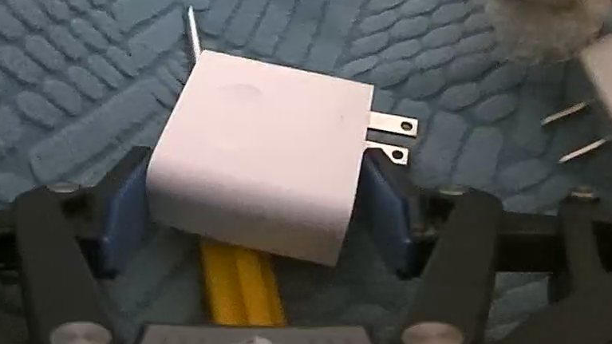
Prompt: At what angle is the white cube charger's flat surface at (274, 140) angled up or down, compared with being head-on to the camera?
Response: 35° up

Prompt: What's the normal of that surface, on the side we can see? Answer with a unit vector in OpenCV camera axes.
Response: (0.13, -0.52, -0.84)

